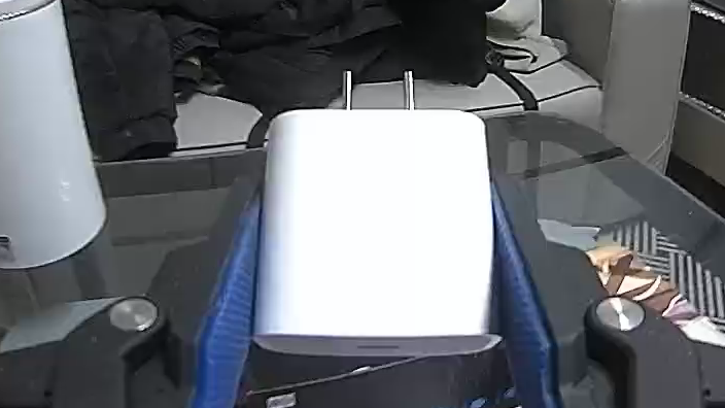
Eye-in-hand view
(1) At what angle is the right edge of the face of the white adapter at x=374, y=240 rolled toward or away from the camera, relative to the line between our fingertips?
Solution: 1 degree toward the camera
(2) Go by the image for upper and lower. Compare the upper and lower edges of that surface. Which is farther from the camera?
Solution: The upper edge
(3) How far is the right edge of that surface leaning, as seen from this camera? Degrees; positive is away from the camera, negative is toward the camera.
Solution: -1
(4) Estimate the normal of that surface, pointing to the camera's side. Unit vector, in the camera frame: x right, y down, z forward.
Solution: (-0.03, -0.27, -0.96)
